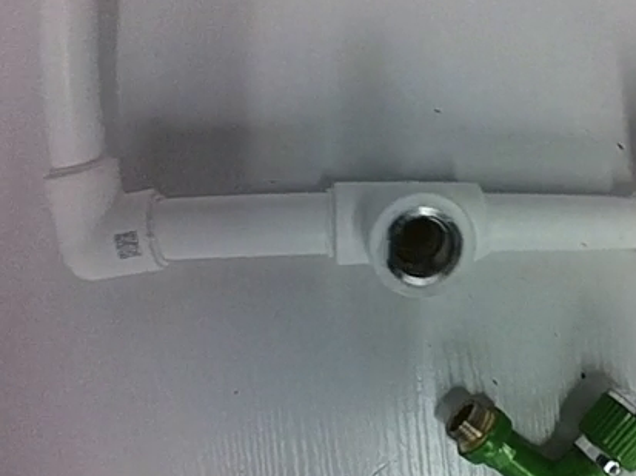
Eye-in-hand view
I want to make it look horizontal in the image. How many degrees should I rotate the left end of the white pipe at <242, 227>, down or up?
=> turn it up by 3°
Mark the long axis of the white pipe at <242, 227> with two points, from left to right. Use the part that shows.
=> <154, 232> and <331, 224>
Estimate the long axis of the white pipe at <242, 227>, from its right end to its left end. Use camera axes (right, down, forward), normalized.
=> x=-1.00, y=0.03, z=0.03
